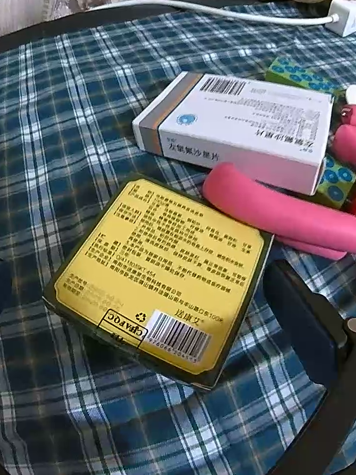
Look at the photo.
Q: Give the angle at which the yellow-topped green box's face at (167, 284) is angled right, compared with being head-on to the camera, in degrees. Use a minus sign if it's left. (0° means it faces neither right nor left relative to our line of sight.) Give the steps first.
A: Normal (right, down, forward): (0.11, -0.45, -0.89)
Result: 5
